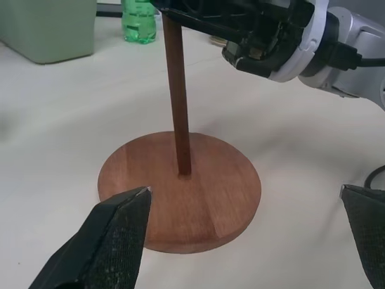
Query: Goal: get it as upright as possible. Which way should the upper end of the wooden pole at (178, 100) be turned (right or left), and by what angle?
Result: Turn it right by 7 deg
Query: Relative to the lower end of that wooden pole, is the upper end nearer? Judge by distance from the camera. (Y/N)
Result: Y
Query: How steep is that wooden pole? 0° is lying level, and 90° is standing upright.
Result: 83 deg
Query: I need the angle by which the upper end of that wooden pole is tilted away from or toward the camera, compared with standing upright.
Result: Toward the camera by 1 deg
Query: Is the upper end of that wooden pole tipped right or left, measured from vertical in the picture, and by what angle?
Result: Left by 5 deg
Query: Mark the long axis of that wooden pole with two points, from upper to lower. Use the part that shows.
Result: (170, 14) and (186, 176)
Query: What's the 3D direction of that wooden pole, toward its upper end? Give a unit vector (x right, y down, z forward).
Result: x=-0.05, y=-0.78, z=-0.62
